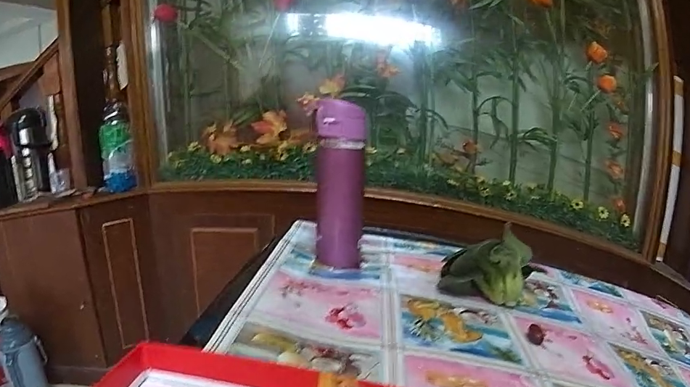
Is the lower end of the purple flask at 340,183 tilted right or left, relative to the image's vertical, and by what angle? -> left by 2°
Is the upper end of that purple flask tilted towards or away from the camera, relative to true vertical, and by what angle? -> towards by 1°
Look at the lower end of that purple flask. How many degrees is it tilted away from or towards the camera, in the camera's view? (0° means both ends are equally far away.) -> away by 8°
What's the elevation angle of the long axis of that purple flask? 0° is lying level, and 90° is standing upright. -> 88°
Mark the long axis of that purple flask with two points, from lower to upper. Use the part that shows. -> 337,268 and 341,99
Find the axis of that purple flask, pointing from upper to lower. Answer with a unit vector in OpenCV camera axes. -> (-0.06, 0.99, 0.16)
